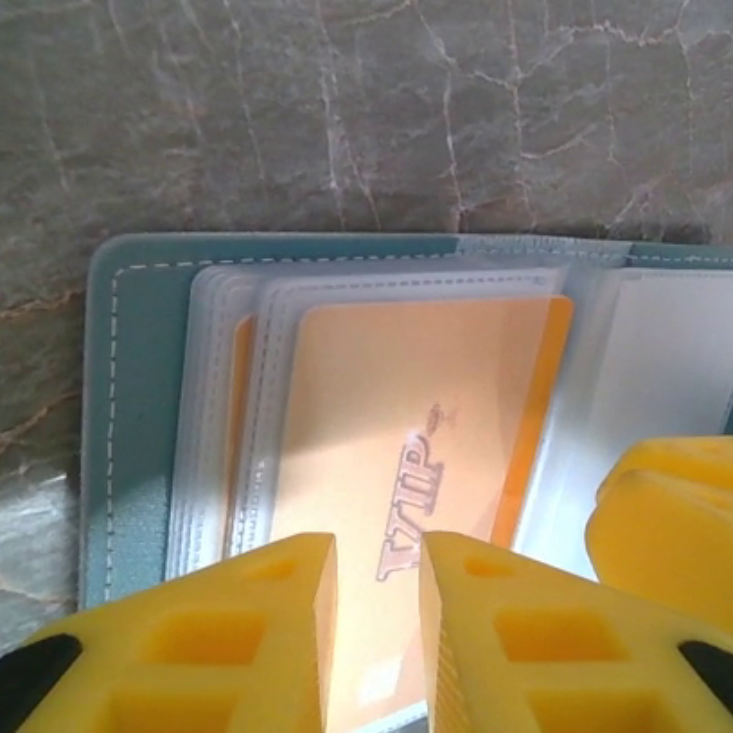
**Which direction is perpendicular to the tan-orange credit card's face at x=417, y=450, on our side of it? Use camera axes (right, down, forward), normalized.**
x=0.49, y=0.38, z=-0.78

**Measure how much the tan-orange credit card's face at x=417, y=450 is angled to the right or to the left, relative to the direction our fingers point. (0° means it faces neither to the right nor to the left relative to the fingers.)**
31 deg right

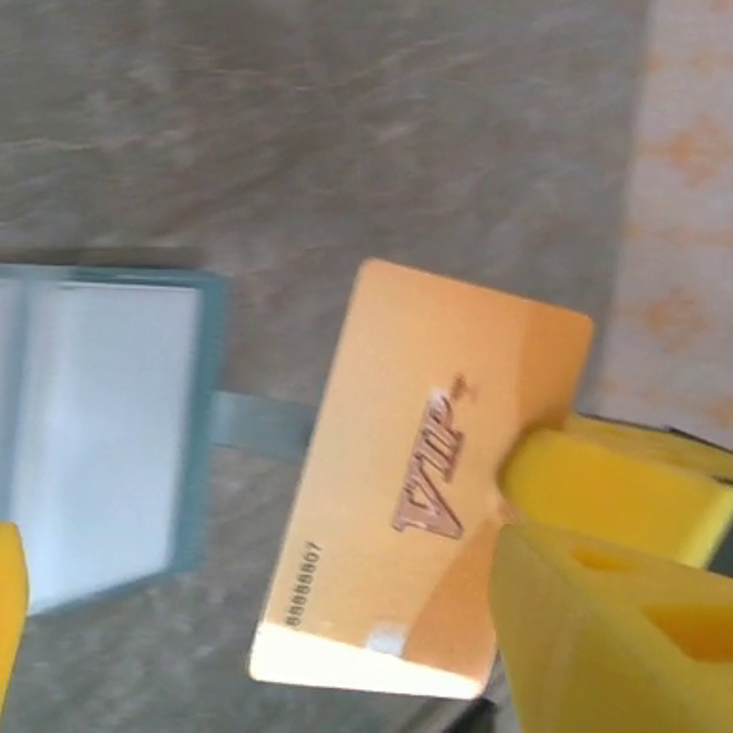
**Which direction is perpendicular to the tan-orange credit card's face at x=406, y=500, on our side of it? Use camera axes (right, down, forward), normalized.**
x=0.39, y=0.21, z=-0.90

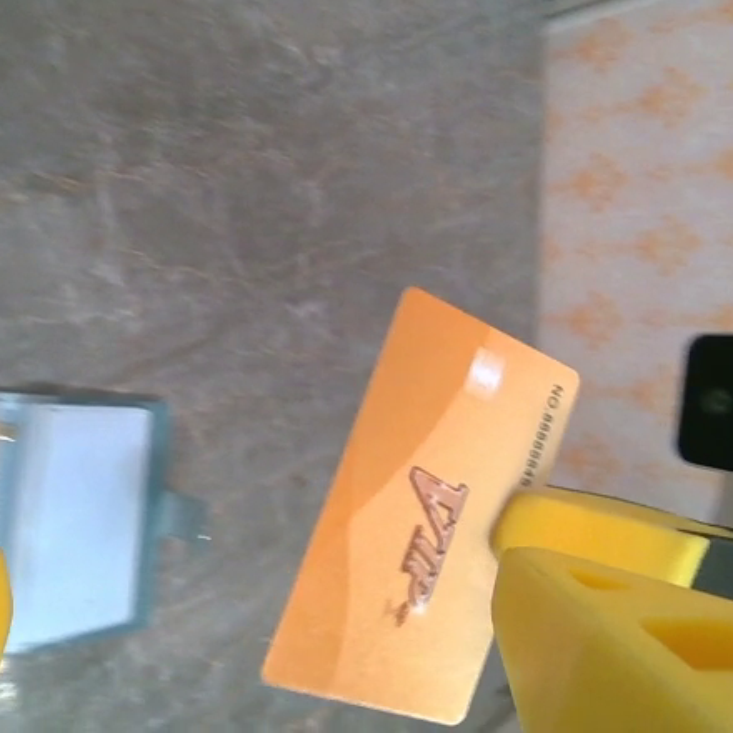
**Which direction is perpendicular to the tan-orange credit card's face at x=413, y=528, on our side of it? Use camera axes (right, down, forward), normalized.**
x=0.50, y=0.07, z=-0.86

